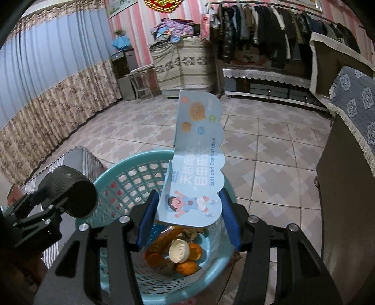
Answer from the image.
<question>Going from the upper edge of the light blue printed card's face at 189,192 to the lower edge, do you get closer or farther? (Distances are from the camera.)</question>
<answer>closer</answer>
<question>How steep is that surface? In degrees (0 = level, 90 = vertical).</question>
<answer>12 degrees</answer>
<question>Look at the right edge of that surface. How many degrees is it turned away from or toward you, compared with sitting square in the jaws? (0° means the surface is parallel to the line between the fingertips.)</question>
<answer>3 degrees away</answer>
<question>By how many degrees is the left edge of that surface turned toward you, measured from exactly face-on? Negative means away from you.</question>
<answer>4</answer>
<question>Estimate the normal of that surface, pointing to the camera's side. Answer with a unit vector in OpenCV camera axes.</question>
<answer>(0.05, -0.77, -0.64)</answer>
